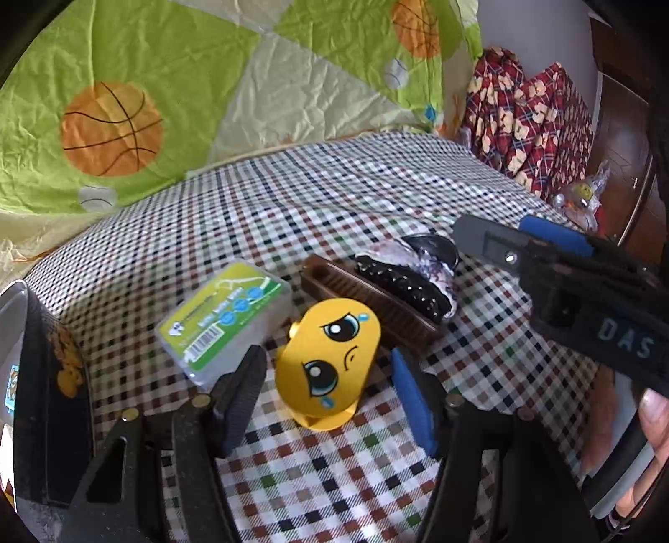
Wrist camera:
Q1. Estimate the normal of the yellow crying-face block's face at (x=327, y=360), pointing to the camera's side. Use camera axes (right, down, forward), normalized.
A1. x=-0.02, y=-0.67, z=-0.74

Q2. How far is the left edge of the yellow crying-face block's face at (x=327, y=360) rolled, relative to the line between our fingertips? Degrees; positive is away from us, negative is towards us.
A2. 3

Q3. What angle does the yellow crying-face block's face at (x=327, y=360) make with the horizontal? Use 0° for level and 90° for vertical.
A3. 3 degrees.

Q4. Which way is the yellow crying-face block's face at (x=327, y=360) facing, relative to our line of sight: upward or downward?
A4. Upward.

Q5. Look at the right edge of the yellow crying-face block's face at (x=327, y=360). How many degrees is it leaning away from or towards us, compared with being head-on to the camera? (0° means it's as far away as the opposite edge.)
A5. Towards us by 2 degrees.

